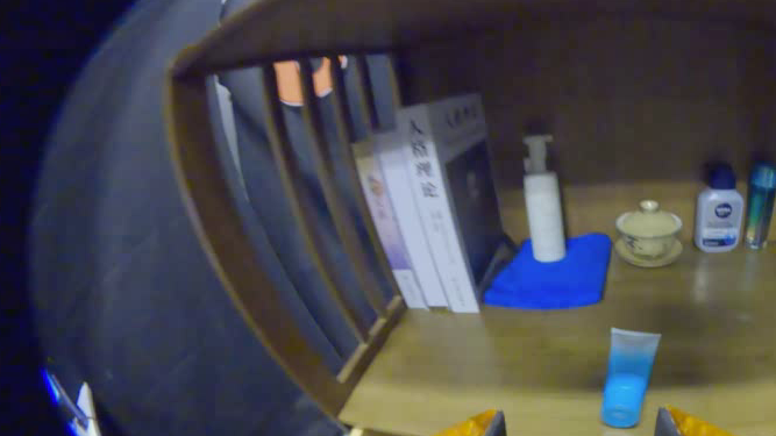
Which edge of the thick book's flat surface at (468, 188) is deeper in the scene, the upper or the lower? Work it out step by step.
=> Normal (right, down, forward): x=0.82, y=-0.08, z=-0.57
Result: upper
